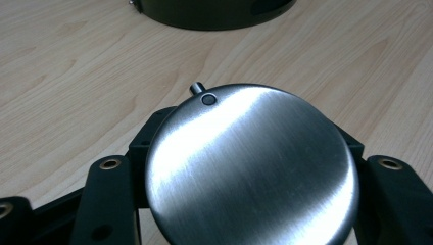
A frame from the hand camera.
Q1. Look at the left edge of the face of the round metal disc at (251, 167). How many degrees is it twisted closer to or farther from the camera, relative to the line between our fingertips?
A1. 3° farther from the camera

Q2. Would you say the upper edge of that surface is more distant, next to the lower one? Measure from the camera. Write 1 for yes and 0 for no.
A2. 1

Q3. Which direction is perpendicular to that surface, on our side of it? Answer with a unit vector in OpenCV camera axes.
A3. (-0.05, -0.53, -0.85)

